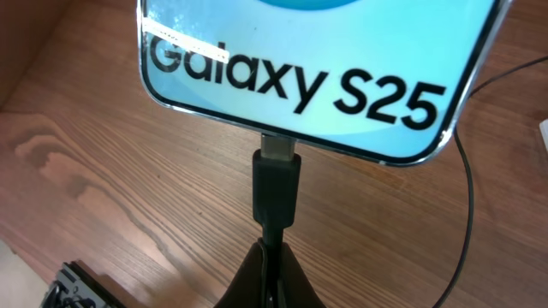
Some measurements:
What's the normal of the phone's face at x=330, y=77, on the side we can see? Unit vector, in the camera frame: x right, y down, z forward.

x=-0.24, y=0.33, z=-0.91

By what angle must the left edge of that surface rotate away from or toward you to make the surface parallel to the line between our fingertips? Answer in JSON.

{"turn": "toward", "degrees": 14}

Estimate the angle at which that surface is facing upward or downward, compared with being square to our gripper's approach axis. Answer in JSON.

{"direction": "up", "degrees": 5}

